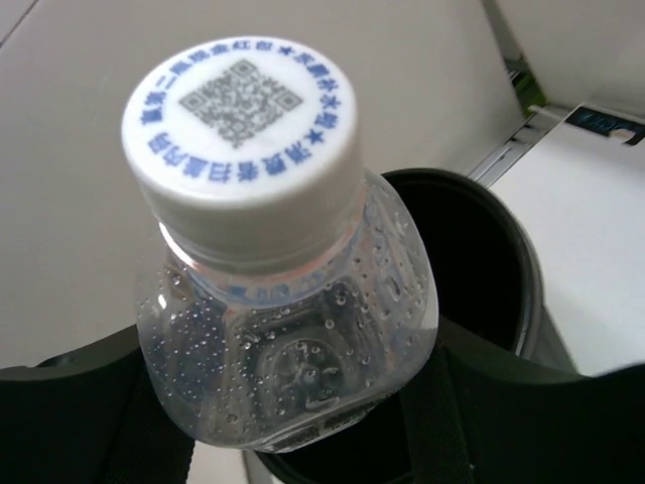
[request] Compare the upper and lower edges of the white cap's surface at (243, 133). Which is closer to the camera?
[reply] Lower
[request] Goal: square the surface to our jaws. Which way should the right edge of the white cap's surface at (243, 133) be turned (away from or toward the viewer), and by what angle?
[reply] Turn it away from the viewer by 1°
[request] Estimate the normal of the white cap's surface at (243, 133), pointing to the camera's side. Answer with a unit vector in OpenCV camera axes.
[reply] x=-0.02, y=-0.43, z=-0.90
